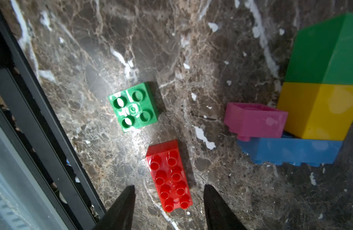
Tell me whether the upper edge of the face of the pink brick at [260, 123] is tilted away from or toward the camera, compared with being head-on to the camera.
toward

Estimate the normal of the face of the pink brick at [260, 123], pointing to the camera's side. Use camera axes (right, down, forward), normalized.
(0.06, 0.25, -0.97)

